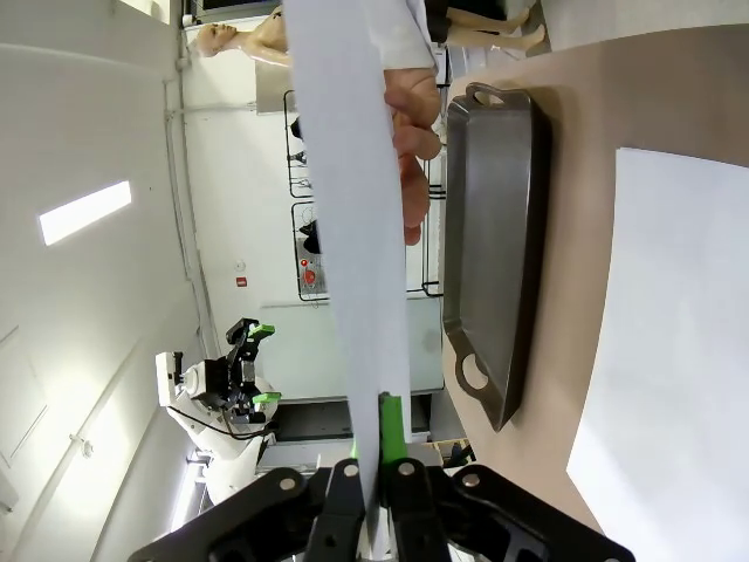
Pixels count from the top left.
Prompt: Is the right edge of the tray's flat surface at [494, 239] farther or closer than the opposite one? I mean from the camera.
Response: closer

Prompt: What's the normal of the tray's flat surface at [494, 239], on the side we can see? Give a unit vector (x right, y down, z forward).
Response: (-0.99, 0.07, -0.08)

